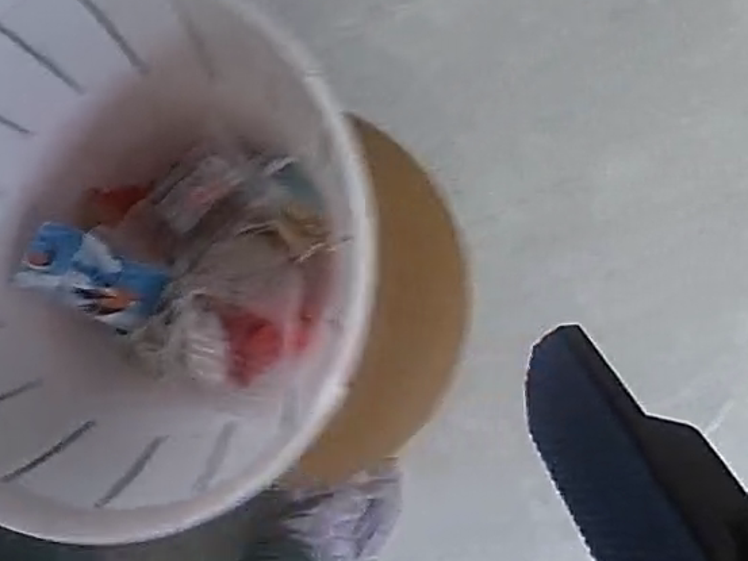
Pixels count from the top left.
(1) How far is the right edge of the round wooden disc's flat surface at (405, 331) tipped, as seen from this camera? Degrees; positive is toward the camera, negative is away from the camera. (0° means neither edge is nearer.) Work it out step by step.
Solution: Normal (right, down, forward): (-0.07, -0.02, -1.00)
Result: 2
